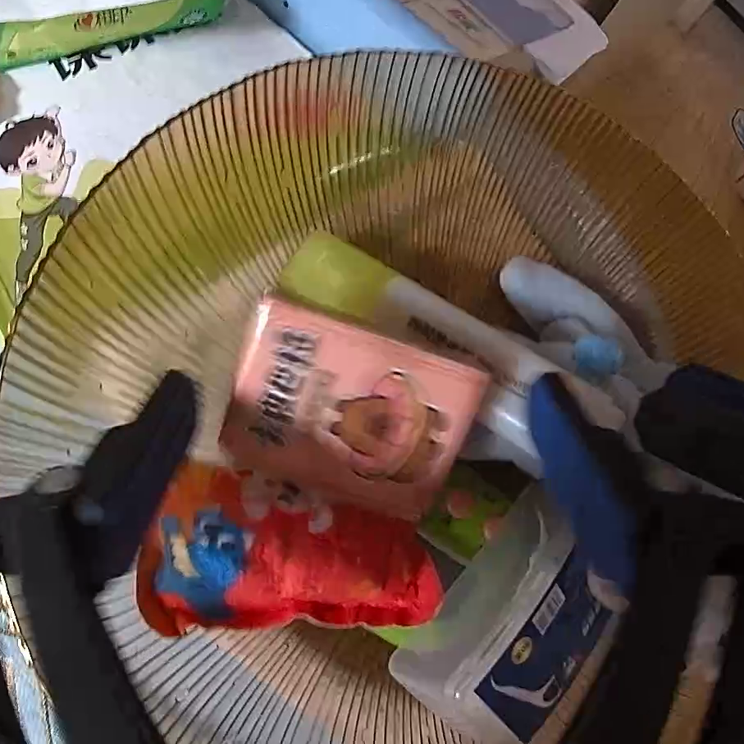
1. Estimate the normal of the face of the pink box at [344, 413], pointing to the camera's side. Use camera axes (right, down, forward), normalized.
[0.12, 0.26, -0.96]
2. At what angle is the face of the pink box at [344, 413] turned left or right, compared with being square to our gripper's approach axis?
5° right
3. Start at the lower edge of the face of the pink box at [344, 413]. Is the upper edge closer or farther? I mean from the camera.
closer
